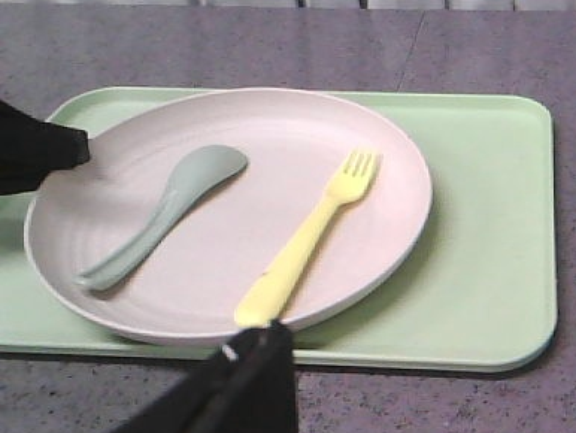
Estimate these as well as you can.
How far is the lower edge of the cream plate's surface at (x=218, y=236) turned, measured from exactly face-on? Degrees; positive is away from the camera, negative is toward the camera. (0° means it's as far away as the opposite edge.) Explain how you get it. Normal (right, down, forward): [-0.13, -0.76, -0.64]
Result: -49
